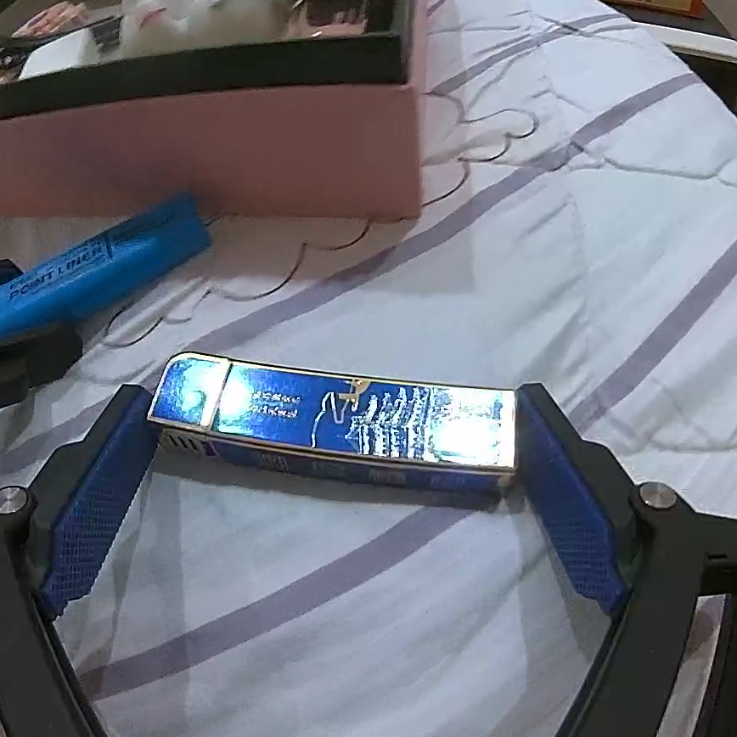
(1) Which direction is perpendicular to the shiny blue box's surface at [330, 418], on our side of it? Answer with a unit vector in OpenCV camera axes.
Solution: (-0.03, -0.47, -0.88)
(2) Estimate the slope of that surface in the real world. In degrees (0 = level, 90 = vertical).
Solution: 3 deg
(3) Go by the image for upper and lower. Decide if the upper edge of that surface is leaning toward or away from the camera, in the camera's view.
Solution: away
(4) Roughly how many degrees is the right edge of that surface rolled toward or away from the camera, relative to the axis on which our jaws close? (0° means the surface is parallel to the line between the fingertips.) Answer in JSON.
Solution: {"direction": "toward", "degrees": 6}
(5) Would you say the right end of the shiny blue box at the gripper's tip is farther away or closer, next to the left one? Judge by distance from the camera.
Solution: closer
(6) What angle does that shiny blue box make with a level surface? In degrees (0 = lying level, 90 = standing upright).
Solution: 3 deg
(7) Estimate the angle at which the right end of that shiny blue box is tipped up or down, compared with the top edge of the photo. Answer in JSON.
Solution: {"direction": "down", "degrees": 9}
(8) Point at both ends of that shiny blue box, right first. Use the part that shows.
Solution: [517, 449] and [152, 394]
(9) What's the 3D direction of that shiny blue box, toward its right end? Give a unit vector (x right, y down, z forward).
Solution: (0.99, 0.13, -0.10)
